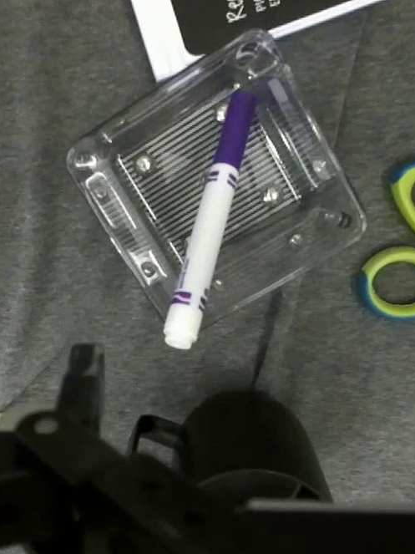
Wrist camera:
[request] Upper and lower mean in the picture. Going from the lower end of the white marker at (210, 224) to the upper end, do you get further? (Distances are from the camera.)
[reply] yes
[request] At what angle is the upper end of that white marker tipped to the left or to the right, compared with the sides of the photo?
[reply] 16 degrees right
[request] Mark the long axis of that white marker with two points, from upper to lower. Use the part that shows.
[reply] (247, 92) and (174, 347)
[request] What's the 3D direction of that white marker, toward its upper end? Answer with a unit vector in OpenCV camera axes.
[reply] (0.24, -0.88, 0.41)
